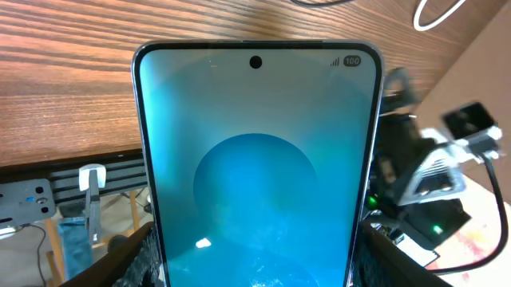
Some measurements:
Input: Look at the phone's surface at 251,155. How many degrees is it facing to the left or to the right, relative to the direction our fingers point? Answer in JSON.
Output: {"direction": "right", "degrees": 1}
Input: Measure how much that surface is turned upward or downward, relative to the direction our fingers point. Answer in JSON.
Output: {"direction": "up", "degrees": 8}
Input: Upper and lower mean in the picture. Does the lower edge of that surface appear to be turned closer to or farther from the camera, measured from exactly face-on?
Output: farther
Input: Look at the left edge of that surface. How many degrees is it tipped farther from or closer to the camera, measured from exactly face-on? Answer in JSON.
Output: {"direction": "none", "degrees": 0}
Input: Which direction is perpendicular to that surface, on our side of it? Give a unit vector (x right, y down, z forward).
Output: x=0.01, y=0.31, z=-0.95
